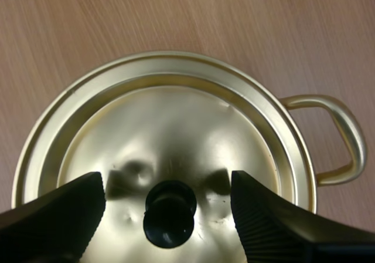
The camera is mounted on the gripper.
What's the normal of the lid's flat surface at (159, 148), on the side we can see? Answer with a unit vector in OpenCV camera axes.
[-0.03, 0.01, -1.00]
